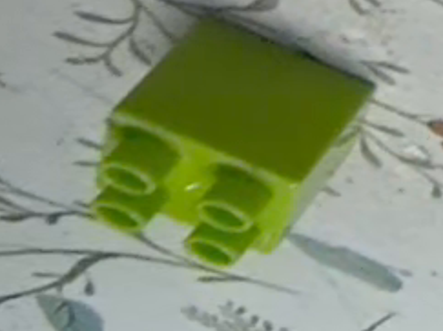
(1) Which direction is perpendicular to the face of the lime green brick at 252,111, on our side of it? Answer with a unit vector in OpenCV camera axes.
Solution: x=0.05, y=-0.36, z=-0.93
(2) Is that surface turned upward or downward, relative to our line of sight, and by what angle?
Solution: upward by 23°
